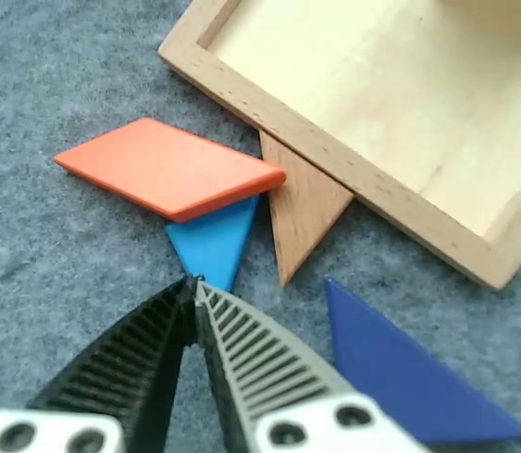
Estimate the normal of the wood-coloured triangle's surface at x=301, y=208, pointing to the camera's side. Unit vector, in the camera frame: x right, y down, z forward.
(-0.07, -0.08, -0.99)
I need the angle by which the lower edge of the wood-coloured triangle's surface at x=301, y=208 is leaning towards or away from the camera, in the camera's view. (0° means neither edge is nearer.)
7° towards the camera
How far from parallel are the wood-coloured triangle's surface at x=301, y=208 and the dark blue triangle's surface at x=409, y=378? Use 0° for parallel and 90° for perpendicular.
3°
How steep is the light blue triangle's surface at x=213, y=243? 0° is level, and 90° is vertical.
3°
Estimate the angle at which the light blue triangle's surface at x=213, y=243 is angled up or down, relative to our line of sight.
3° up
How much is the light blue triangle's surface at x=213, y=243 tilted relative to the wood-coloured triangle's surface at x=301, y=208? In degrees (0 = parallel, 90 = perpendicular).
1°
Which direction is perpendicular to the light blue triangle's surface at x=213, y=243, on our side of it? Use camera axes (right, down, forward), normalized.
(-0.07, -0.10, -0.99)
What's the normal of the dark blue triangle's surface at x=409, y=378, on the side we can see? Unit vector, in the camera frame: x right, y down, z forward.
(-0.08, -0.13, -0.99)
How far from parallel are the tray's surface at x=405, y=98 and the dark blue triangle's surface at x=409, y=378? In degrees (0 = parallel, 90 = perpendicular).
4°
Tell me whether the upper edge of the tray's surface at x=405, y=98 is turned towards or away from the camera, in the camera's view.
Away from the camera
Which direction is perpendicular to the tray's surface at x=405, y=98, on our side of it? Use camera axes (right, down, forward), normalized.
(-0.04, -0.07, -1.00)
